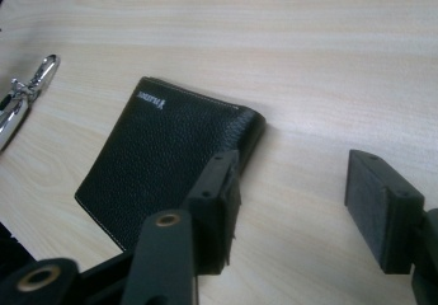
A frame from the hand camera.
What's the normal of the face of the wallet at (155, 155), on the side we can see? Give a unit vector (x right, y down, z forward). (-0.61, -0.26, -0.75)
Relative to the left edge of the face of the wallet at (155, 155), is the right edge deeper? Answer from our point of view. no
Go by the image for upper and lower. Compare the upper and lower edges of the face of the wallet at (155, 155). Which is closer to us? lower
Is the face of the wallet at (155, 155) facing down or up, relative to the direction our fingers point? up
